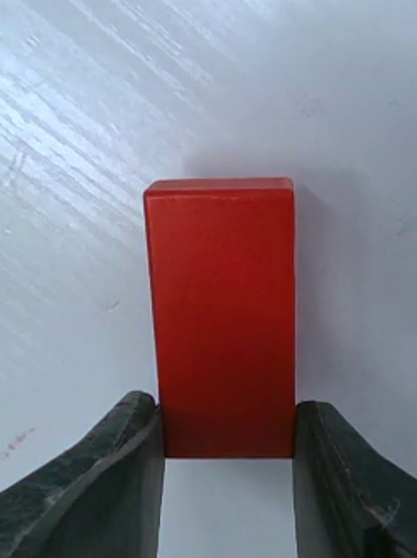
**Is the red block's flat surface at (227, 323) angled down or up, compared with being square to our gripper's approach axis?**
Up.

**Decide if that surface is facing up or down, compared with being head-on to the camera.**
Down.

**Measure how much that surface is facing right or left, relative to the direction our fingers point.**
Left by 2 deg.

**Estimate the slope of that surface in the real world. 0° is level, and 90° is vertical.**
4 deg.

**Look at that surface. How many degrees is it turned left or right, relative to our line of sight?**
Left by 3 deg.

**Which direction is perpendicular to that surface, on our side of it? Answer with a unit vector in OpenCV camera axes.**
(-0.08, 0.31, -0.95)

